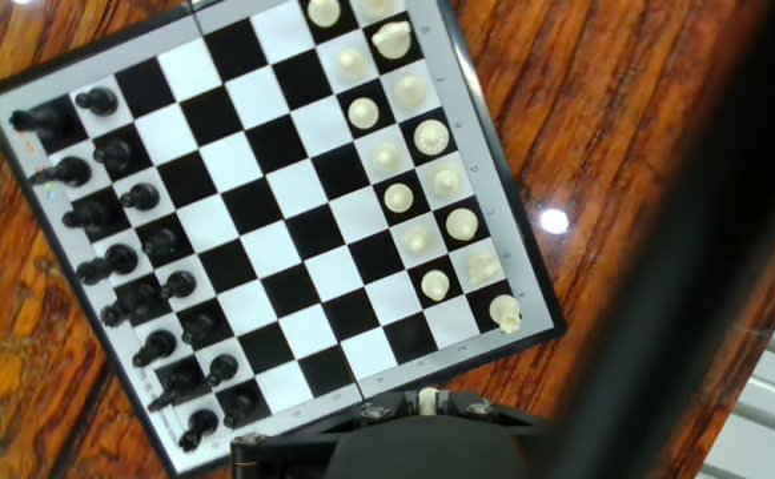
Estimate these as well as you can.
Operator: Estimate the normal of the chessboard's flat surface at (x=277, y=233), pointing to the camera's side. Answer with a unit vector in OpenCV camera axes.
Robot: x=-0.05, y=0.18, z=-0.98
